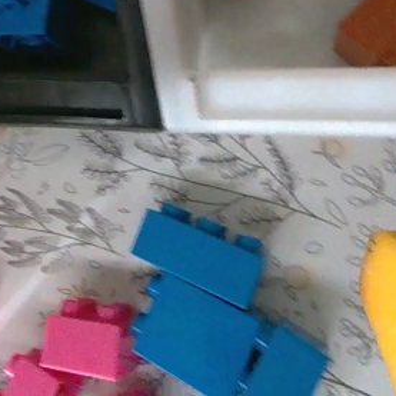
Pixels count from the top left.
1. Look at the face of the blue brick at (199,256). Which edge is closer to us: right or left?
Right
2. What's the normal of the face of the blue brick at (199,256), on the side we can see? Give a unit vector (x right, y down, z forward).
(-0.19, -0.08, -0.98)
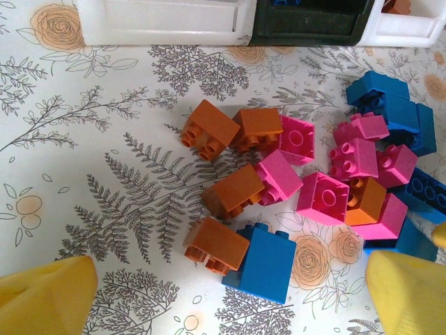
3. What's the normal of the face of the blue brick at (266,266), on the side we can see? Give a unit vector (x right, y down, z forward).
(0.32, -0.28, -0.90)
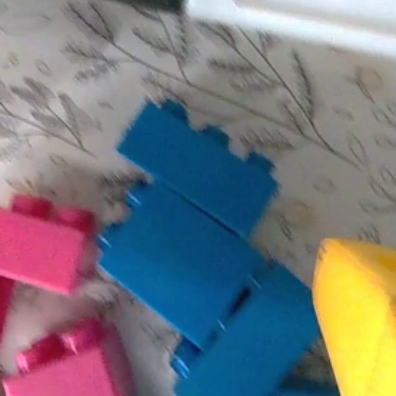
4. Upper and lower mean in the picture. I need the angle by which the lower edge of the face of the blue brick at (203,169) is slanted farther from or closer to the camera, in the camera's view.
Closer by 4 degrees
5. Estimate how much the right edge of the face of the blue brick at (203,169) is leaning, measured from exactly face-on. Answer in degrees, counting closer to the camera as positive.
1
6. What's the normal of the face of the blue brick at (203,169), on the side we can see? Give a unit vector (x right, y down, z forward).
(-0.03, -0.03, -1.00)
